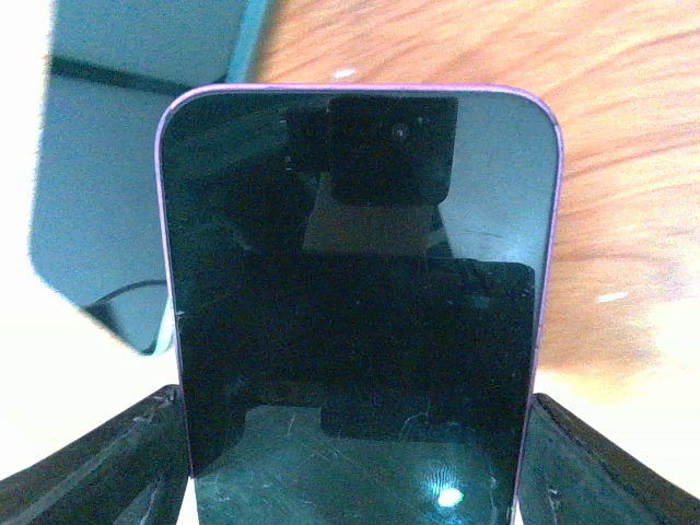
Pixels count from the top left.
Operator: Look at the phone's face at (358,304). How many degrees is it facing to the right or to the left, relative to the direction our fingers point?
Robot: 0°
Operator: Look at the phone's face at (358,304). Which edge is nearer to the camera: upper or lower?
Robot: the upper edge
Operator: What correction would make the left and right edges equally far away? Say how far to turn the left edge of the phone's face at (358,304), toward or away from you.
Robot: 0°
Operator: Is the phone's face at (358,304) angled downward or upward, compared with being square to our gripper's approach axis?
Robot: upward
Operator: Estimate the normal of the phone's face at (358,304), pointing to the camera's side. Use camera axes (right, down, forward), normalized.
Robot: x=-0.01, y=0.19, z=-0.98
